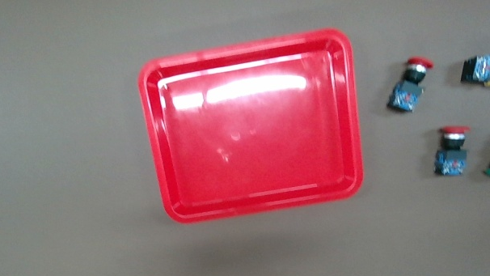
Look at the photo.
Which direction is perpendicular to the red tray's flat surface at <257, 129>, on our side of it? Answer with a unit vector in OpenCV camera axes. (0.03, 0.01, -1.00)
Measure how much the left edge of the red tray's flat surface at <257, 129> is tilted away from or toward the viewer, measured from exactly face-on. 4° toward
